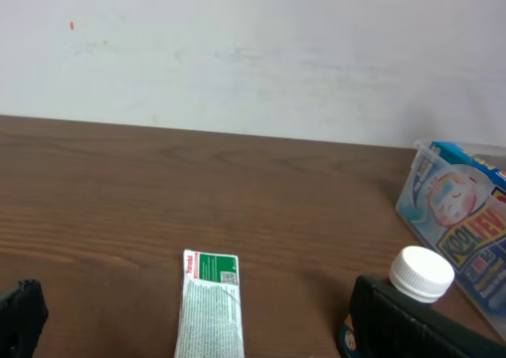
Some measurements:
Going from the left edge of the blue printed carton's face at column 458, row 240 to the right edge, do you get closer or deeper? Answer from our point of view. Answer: Closer
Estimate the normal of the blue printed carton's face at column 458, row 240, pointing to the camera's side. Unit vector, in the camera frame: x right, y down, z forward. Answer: (-0.99, -0.03, -0.12)
